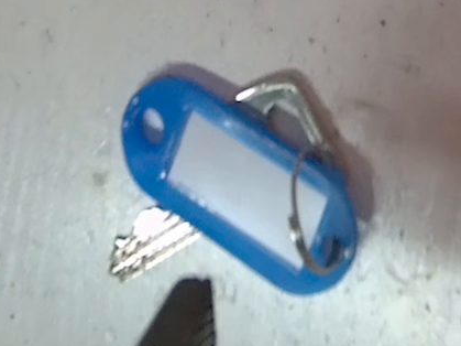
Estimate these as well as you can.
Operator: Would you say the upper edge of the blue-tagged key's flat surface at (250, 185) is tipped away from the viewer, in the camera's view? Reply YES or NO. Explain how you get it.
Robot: Normal (right, down, forward): x=-0.42, y=0.30, z=-0.86
Result: NO
